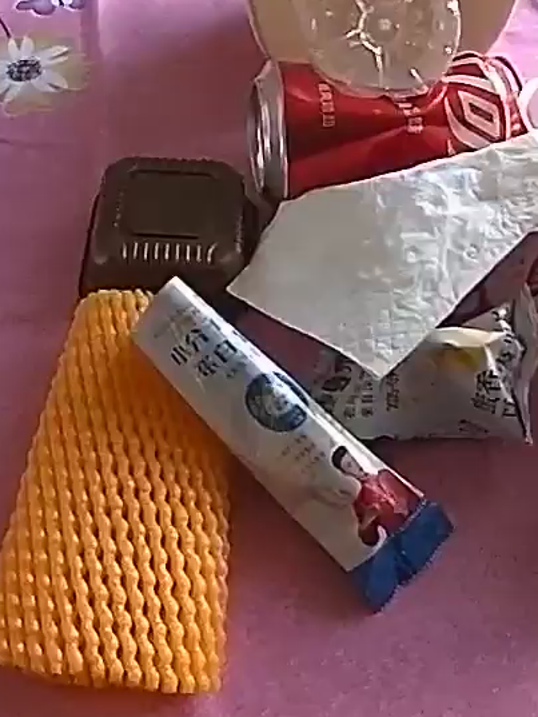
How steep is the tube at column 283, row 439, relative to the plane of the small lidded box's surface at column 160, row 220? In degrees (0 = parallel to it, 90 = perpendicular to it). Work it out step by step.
Ends: right column 426, row 569; left column 147, row 299
Axis, left to right (right, down, forward): [0.69, 0.72, 0.03]
Other normal: [0.03, -0.52, -0.85]
Result: 22 degrees.
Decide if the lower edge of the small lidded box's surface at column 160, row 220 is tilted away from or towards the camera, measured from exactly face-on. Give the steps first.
Normal (right, down, forward): [0.03, -0.52, -0.85]
Result: Towards.
